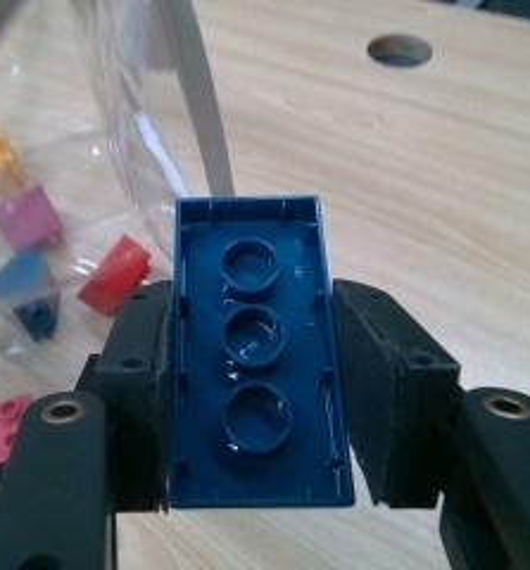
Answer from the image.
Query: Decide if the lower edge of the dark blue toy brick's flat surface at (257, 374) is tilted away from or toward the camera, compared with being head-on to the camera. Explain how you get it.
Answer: Normal (right, down, forward): [0.04, -0.49, -0.87]
Result: Toward
